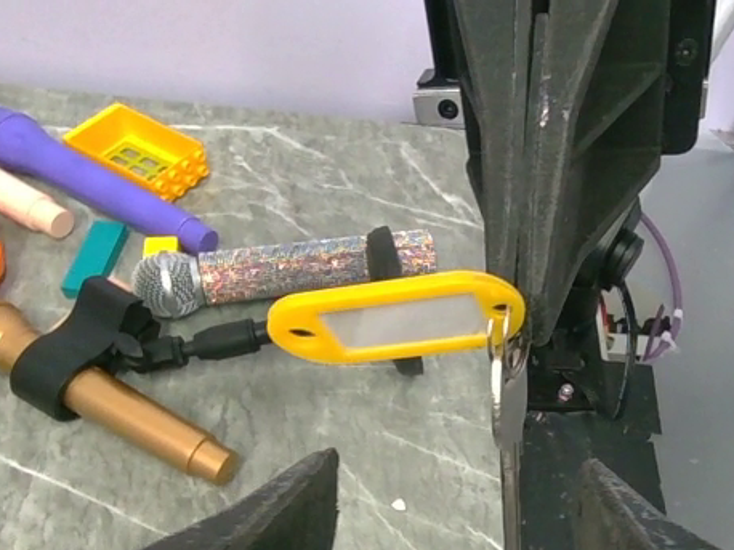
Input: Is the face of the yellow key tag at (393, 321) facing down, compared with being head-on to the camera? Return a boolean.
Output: True
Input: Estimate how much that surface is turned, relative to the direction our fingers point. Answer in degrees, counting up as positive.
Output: -1
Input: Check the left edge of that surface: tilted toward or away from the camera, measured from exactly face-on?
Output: Away from the camera.
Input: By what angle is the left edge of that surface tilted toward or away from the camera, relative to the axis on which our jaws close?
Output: Away from the camera by 3 degrees.
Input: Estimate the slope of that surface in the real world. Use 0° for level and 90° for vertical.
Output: 86 degrees.
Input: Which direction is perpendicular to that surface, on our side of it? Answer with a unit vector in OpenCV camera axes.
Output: [-0.17, 0.68, -0.71]
